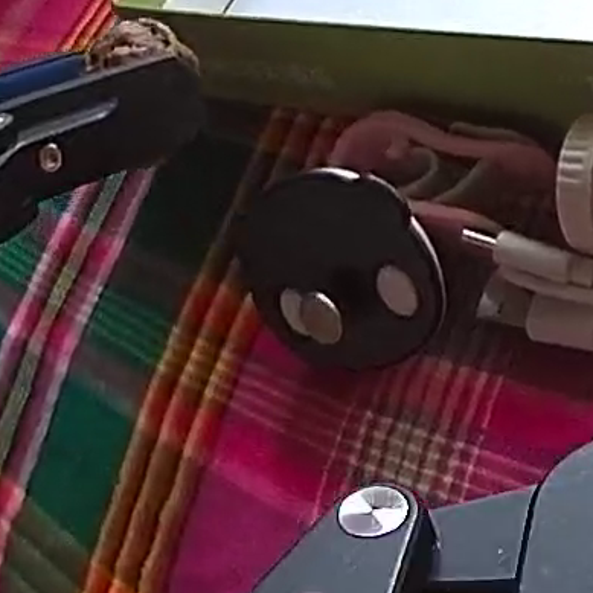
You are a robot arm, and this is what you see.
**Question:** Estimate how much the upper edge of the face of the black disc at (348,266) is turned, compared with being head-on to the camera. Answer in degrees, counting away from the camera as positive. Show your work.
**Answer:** Normal (right, down, forward): [-0.52, 0.39, -0.76]
Result: -24

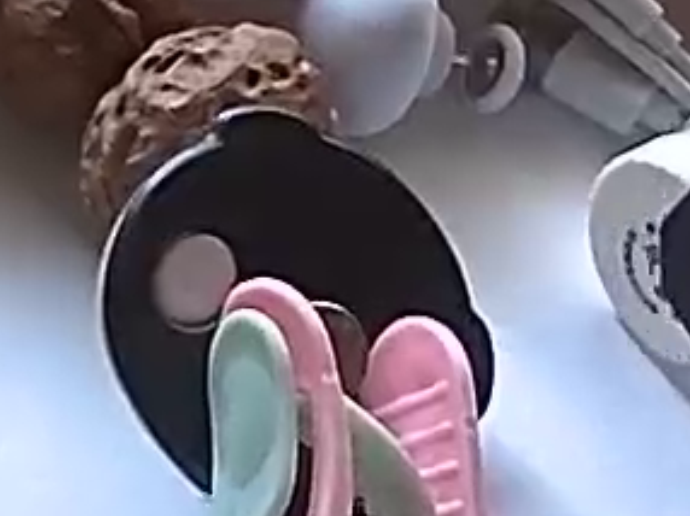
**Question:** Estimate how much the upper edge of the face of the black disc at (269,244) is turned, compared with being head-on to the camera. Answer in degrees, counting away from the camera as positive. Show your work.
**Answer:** Normal (right, down, forward): [0.41, -0.26, -0.88]
Result: 16

